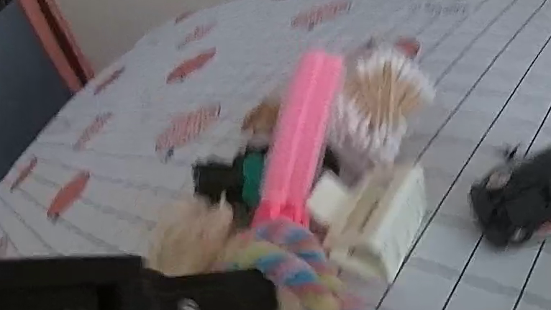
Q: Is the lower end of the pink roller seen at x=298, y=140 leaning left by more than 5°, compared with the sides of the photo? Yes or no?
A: yes
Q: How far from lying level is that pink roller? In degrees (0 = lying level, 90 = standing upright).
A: 30°
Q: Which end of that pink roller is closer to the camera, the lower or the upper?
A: lower
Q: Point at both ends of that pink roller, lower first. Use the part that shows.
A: x=277, y=231 and x=325, y=52
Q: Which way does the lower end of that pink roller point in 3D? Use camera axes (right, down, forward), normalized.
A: [-0.22, 0.95, -0.21]
